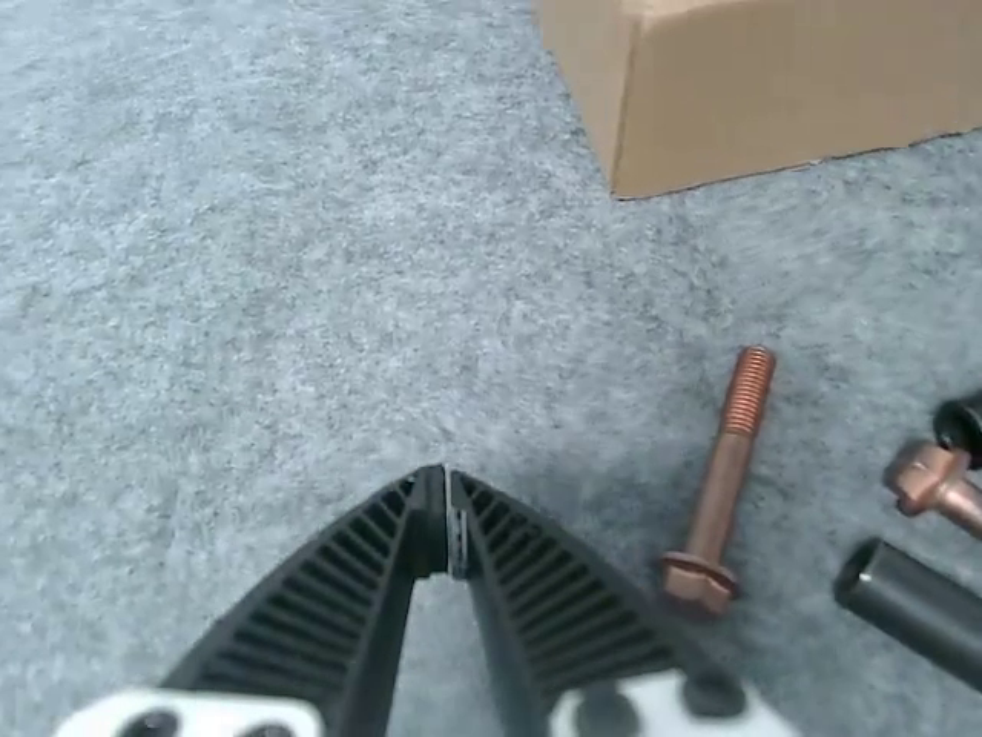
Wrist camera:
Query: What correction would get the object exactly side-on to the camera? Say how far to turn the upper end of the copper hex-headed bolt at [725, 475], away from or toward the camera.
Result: turn it 30 deg toward the camera
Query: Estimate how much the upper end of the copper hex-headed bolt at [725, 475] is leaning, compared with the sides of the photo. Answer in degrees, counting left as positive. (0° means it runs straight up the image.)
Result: -15
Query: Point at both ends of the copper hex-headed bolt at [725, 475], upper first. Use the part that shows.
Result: [759, 346] and [690, 606]
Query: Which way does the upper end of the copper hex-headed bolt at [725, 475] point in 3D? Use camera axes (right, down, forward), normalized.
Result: [0.40, -0.77, 0.50]
